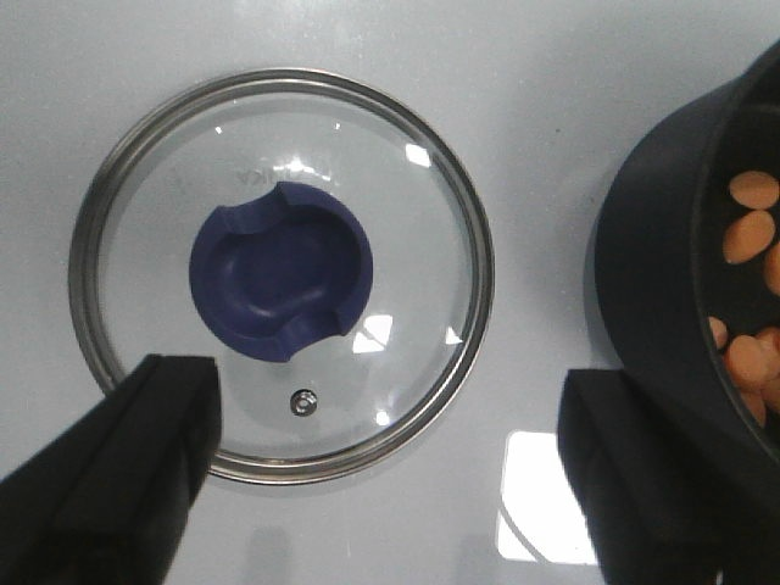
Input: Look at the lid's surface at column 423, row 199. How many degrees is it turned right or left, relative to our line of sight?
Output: Right by 9°
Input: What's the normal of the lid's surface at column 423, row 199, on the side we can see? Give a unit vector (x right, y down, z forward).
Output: [0.10, 0.00, -1.00]
